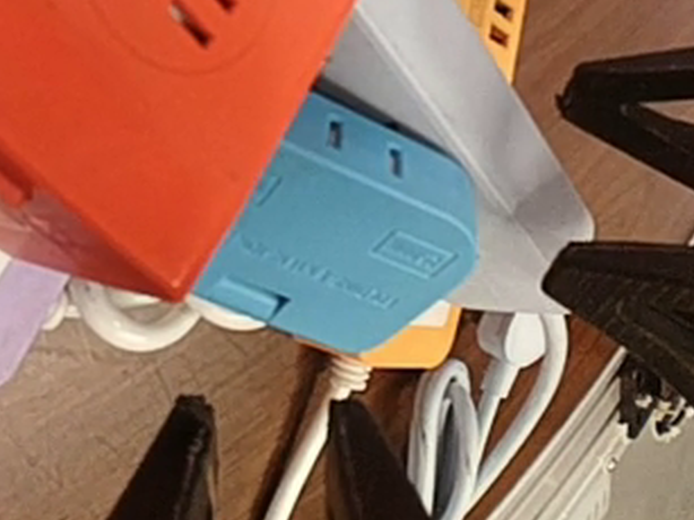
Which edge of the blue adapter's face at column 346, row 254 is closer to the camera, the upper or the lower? The upper edge.
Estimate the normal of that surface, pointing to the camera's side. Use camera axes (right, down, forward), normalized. [-0.04, 0.80, -0.60]
